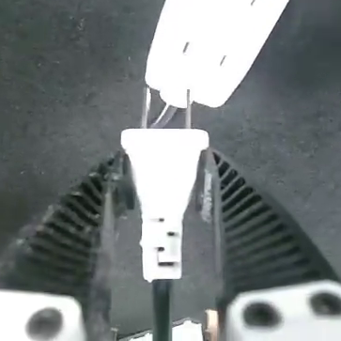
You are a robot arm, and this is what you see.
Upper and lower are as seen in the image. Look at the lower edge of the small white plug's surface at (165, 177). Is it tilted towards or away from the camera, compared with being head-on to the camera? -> Towards.
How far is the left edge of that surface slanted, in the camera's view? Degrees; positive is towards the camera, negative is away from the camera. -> -1
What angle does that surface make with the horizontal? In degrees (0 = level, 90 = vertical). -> 58°.
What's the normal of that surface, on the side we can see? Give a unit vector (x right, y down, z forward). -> [-0.01, -0.21, -0.98]
